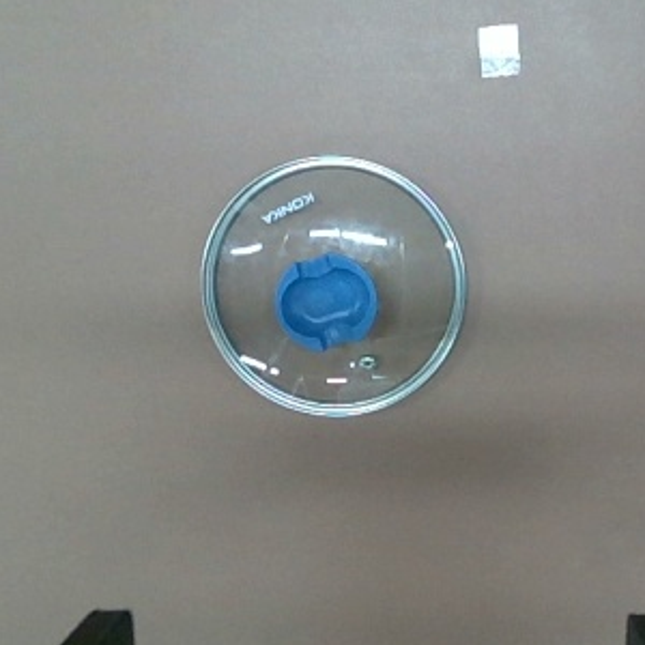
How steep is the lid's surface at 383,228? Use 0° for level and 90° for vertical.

0°

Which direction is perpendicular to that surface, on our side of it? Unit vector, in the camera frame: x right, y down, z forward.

x=-0.13, y=0.20, z=-0.97

